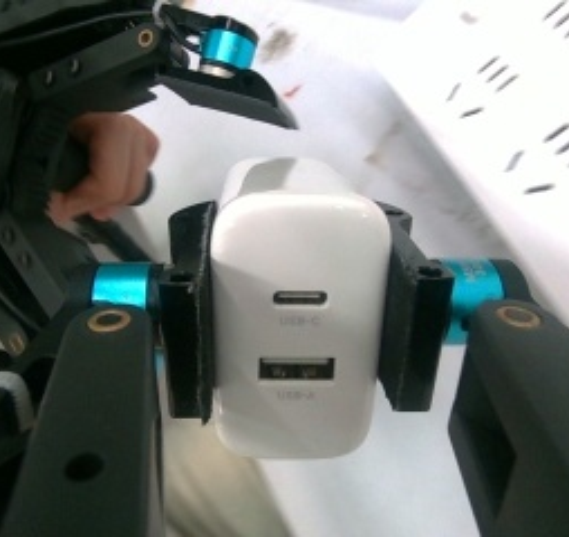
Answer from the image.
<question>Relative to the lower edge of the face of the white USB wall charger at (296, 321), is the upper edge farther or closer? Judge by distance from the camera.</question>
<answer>closer</answer>
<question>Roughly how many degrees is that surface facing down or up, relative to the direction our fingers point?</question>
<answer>0°</answer>
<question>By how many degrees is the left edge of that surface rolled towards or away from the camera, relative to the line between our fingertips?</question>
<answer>away by 1°</answer>
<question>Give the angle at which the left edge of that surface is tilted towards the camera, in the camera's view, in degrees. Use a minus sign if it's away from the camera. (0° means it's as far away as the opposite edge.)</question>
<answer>6</answer>
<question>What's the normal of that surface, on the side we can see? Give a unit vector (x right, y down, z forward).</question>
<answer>x=0.07, y=0.29, z=-0.95</answer>
